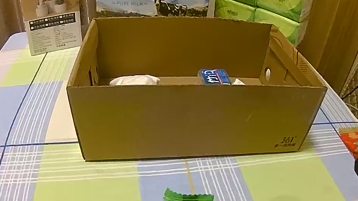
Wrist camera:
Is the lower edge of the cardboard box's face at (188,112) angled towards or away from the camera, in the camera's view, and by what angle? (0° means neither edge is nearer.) away from the camera by 41 degrees
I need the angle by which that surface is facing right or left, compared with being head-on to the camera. right by 10 degrees
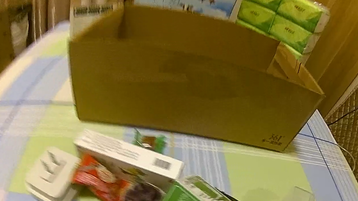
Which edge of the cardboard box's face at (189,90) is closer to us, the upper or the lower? the upper edge
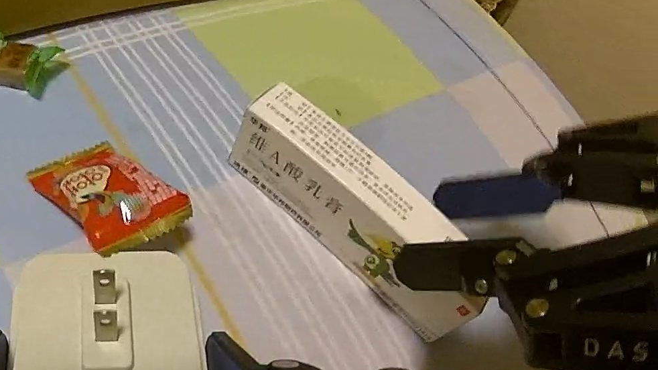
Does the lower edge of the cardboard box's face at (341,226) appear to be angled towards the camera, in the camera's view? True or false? false
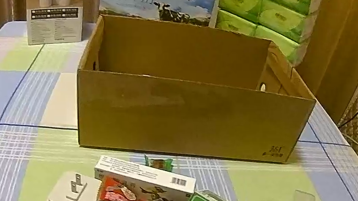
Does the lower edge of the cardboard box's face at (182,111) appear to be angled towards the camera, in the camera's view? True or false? false
